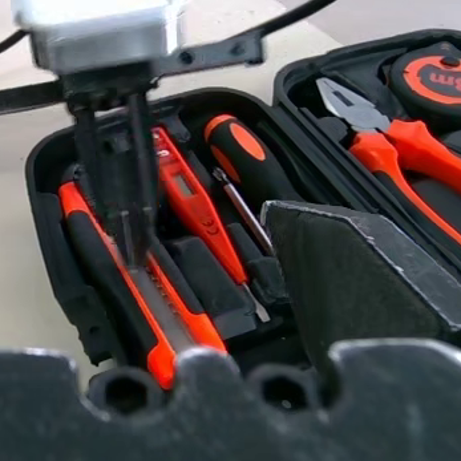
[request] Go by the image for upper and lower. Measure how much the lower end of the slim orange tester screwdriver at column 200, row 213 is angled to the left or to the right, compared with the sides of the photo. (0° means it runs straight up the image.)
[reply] to the right by 31 deg
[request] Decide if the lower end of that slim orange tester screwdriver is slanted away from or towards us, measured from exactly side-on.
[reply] towards us
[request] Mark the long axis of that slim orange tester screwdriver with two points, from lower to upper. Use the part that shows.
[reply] column 251, row 298 and column 150, row 131
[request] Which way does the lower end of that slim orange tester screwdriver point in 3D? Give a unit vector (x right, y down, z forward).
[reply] (0.45, 0.75, -0.49)
